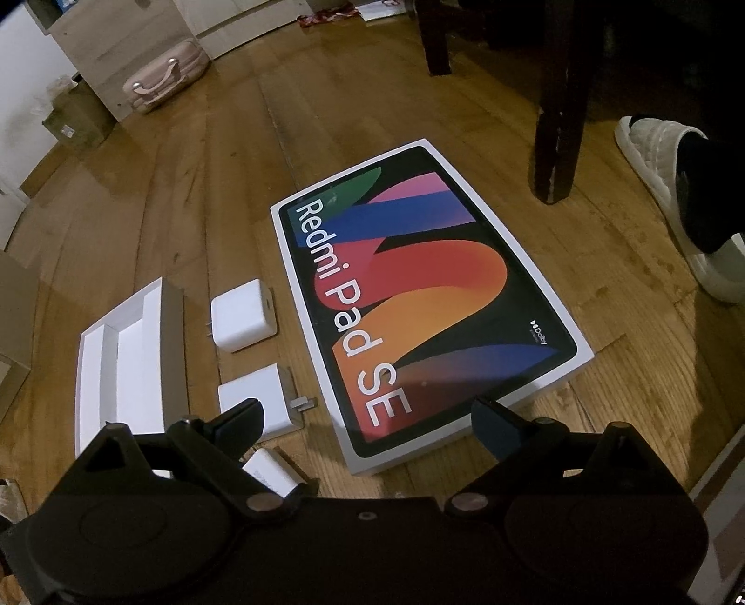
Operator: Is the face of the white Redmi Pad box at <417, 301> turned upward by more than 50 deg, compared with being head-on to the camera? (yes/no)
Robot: No
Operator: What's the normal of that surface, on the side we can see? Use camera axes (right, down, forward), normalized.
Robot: x=-0.25, y=-0.48, z=-0.84
